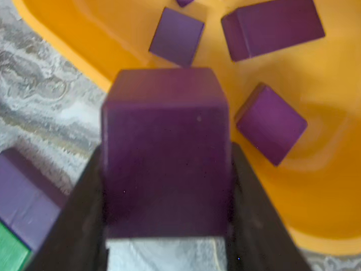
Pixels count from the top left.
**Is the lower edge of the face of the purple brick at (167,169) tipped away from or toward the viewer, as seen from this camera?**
Away

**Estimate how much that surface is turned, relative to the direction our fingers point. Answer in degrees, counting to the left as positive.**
1

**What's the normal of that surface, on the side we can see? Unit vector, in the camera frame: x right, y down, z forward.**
(0.03, 0.41, -0.91)

